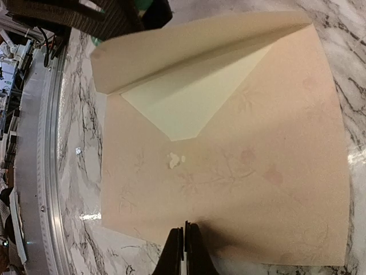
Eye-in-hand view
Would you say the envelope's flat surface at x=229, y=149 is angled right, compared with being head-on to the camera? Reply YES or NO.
NO

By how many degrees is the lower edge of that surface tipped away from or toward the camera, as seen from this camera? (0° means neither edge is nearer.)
Toward by 6 deg.

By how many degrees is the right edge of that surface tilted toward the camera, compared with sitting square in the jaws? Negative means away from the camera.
36

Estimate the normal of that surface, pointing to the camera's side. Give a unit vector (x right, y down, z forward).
[-0.57, -0.15, -0.81]

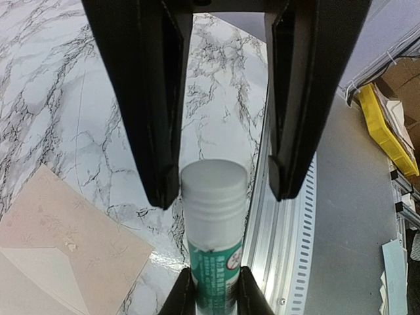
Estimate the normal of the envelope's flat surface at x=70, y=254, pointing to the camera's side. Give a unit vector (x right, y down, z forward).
[0.37, -0.40, -0.84]

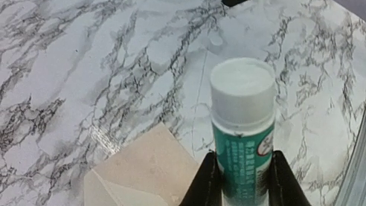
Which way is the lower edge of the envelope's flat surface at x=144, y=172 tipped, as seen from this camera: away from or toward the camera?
Toward.

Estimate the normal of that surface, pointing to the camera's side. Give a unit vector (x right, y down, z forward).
[0.06, -0.41, -0.91]

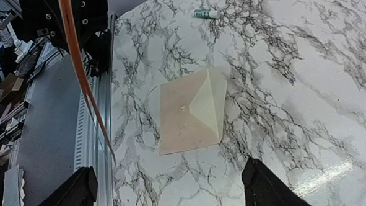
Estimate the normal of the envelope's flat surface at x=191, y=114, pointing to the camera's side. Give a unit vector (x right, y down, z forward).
[-0.42, -0.45, -0.79]

